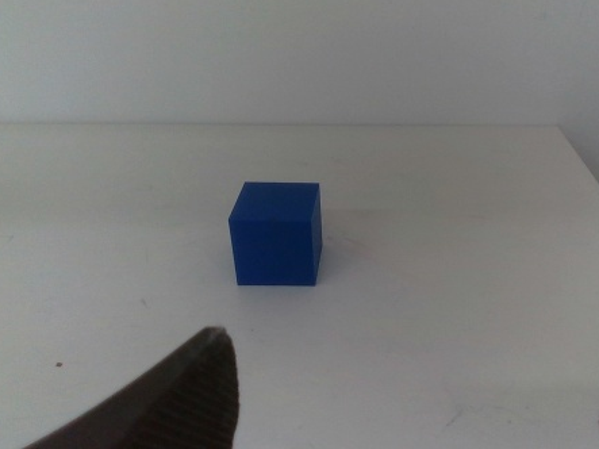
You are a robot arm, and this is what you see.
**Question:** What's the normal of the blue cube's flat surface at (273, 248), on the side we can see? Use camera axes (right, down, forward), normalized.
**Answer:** [-0.10, 0.58, -0.81]

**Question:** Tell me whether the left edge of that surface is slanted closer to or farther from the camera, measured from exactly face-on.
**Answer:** farther

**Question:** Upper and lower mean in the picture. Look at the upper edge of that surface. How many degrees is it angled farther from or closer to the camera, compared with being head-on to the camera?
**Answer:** closer by 38 degrees

